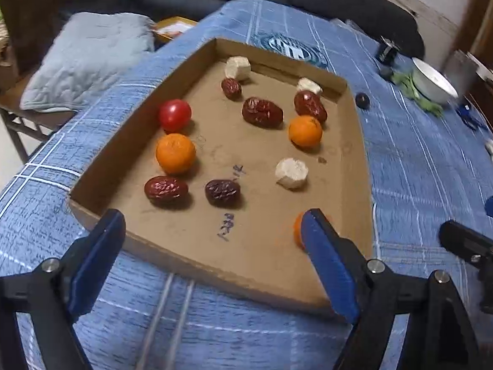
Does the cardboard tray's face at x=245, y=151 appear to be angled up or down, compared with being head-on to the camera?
Up
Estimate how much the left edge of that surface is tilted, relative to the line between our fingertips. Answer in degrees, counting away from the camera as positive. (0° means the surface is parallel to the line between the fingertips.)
-8
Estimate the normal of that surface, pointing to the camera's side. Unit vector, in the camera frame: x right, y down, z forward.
[0.25, -0.58, -0.78]
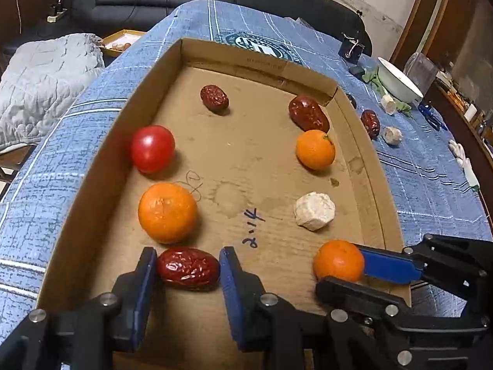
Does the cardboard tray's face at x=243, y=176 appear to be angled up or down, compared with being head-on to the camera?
Up
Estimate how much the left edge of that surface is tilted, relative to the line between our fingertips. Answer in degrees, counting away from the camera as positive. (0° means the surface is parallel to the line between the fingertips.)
-6
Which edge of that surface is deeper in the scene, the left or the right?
The right edge
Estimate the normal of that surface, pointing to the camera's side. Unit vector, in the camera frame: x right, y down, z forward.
[0.31, -0.58, -0.75]
